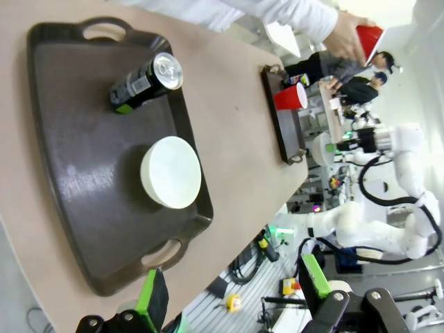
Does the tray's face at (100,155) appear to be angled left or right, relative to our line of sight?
Right

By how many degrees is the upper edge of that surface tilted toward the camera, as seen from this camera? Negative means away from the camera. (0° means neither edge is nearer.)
-11

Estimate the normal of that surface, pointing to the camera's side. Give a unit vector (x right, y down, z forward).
x=0.82, y=-0.13, z=-0.56

